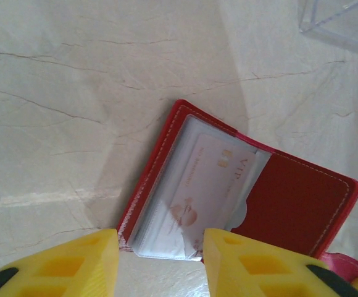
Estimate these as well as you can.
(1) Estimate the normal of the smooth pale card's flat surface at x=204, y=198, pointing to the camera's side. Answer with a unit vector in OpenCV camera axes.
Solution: x=0.40, y=0.26, z=-0.88
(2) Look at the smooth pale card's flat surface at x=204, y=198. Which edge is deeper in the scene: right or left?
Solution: right
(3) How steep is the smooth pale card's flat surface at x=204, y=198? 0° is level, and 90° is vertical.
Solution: 6°
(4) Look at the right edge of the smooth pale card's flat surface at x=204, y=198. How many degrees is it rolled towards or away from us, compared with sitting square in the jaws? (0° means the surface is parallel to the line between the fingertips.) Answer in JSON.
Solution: {"direction": "away", "degrees": 19}
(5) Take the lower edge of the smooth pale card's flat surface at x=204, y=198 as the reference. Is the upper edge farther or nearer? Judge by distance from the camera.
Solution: nearer
